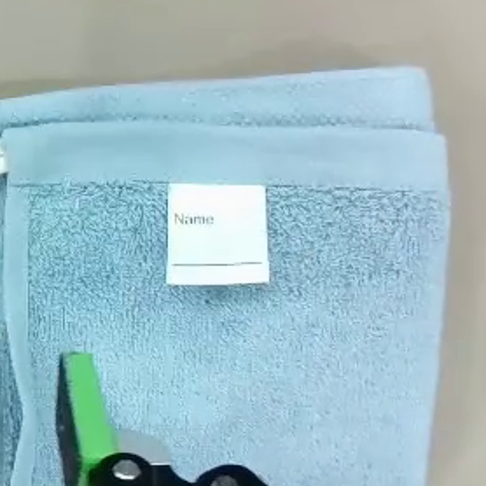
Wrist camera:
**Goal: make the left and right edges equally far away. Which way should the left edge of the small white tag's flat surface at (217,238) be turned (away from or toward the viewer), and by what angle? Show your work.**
Normal (right, down, forward): x=0.23, y=-0.10, z=-0.97
Result: turn it away from the viewer by 11 deg

